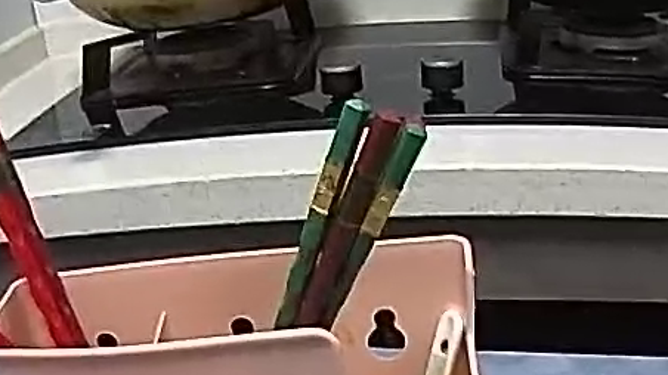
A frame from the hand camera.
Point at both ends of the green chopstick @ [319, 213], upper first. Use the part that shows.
[359, 98] and [281, 329]

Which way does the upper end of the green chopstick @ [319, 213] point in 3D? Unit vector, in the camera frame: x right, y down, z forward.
(0.29, -0.86, -0.42)

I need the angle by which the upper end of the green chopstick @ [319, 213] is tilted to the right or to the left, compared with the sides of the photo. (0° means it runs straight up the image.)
right by 19 deg

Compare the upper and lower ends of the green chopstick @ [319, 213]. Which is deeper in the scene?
lower

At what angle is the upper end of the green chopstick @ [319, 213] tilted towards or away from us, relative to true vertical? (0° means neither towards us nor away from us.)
towards by 6 deg

